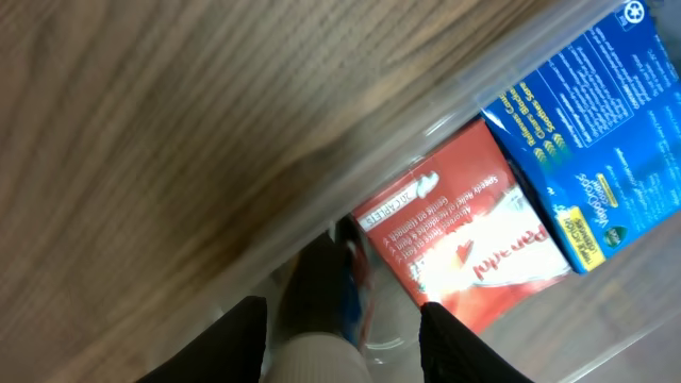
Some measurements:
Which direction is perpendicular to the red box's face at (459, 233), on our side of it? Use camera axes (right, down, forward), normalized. [0.08, 0.19, -0.98]
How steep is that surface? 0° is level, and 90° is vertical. 2 degrees
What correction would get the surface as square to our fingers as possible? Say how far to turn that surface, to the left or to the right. turn it left by 5 degrees
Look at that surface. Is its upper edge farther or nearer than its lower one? nearer
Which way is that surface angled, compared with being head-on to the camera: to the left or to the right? right
